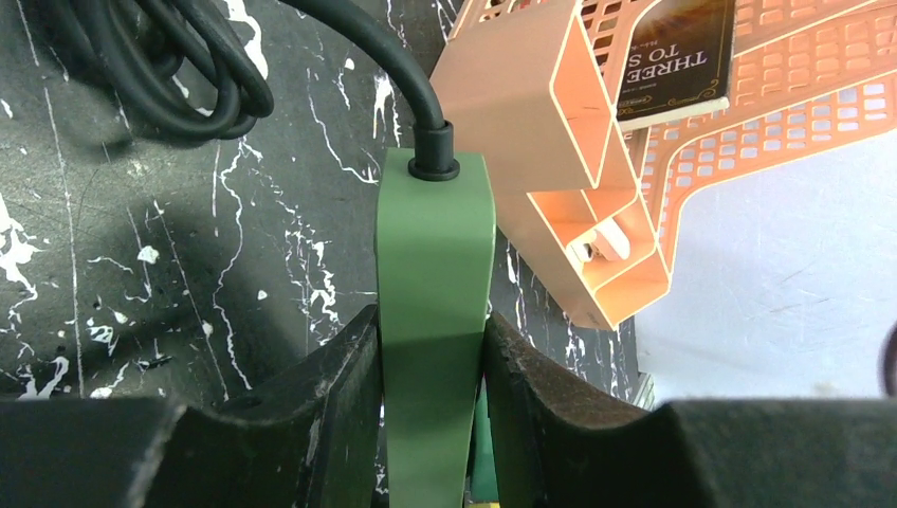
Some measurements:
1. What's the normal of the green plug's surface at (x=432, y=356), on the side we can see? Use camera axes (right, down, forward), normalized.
x=0.01, y=0.53, z=-0.85
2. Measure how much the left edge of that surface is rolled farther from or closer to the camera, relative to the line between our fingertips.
0°
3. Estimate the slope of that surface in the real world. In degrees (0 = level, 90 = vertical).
59°
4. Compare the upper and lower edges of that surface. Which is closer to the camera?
the upper edge
